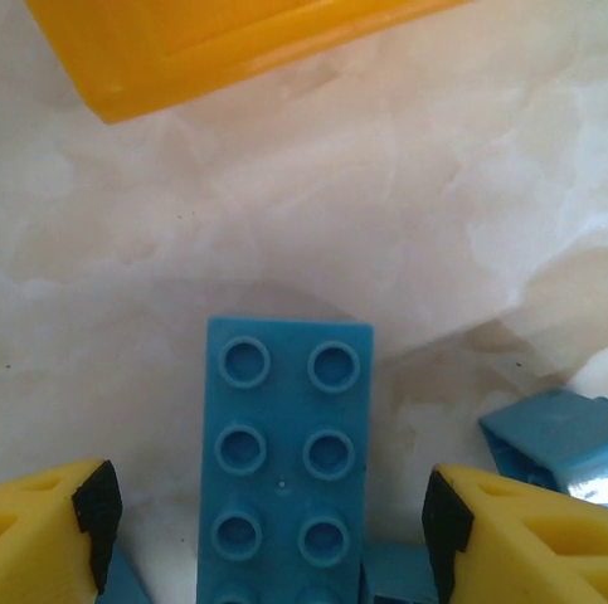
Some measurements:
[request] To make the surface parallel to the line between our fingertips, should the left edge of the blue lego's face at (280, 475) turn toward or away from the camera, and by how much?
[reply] Turn it 4° toward the camera.
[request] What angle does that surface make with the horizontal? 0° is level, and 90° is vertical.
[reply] 2°.
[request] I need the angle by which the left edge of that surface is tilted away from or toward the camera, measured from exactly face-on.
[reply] 3° away.
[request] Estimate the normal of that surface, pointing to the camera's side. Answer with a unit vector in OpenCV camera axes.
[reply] (-0.01, 0.02, -1.00)
